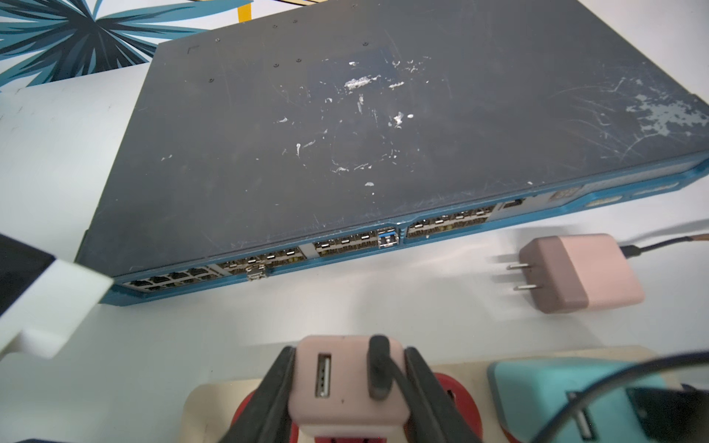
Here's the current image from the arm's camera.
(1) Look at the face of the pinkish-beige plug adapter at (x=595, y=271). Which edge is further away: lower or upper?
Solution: The upper edge.
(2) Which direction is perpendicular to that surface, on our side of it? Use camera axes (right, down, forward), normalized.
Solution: (-0.06, -0.46, -0.89)
